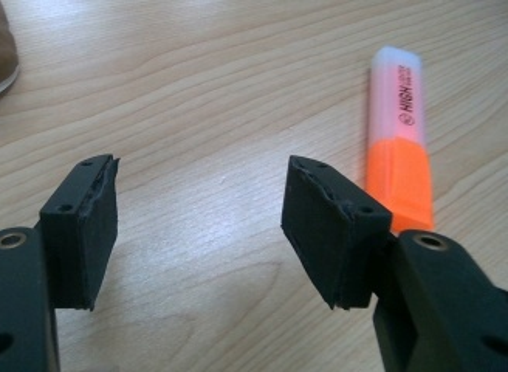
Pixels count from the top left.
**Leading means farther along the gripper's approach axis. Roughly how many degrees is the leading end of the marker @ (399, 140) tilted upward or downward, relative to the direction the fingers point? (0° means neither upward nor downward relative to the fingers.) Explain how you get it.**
Ends: upper (397, 44); lower (400, 231)
Axis, lower to upper (right, down, forward): x=0.21, y=-0.78, z=0.58
Fingers: x=-0.21, y=-0.30, z=0.93
Result: Upward by 39 degrees.

